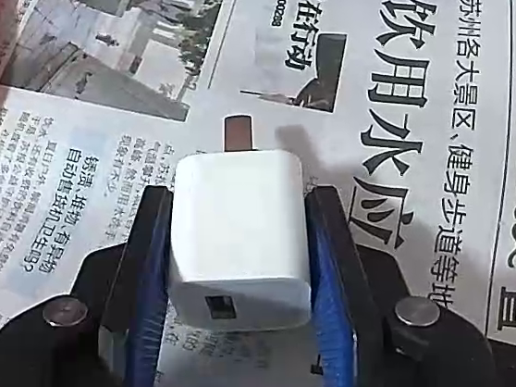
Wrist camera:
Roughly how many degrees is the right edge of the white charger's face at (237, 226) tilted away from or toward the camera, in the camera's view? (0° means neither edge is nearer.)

7° toward the camera

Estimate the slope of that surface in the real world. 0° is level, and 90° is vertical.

12°

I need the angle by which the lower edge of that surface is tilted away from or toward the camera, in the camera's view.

27° toward the camera

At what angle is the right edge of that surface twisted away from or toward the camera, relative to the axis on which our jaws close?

6° toward the camera

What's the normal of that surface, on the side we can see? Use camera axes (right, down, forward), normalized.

(-0.08, -0.50, -0.86)

